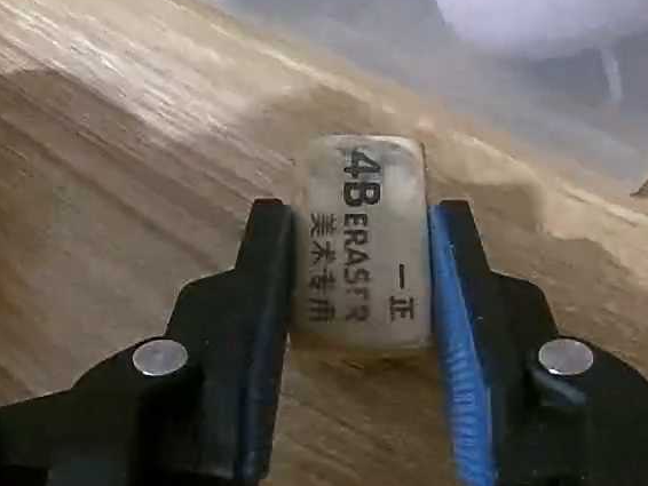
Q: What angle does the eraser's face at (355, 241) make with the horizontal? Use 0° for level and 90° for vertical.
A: 2°
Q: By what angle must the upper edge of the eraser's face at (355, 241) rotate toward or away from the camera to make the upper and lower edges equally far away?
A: turn it 21° toward the camera
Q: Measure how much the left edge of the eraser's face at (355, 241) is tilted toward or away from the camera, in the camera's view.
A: 1° away
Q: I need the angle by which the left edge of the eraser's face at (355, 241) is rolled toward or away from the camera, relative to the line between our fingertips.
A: 1° away
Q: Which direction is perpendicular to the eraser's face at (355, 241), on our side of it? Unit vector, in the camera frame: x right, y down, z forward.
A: [-0.05, -0.36, -0.93]
